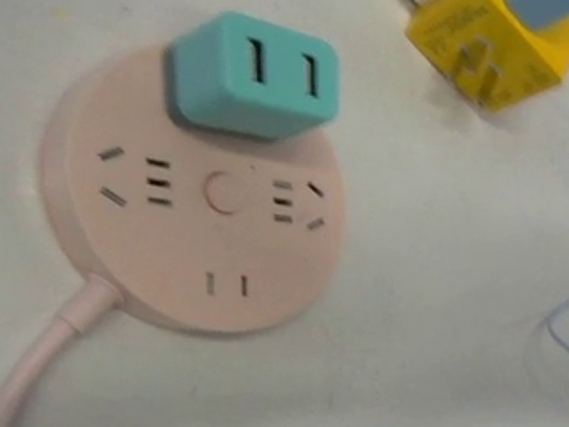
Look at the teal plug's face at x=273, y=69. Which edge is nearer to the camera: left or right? the left edge
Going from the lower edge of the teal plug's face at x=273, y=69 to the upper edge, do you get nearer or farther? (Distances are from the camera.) farther
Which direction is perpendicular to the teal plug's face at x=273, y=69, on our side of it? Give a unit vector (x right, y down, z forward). x=0.45, y=-0.11, z=-0.89
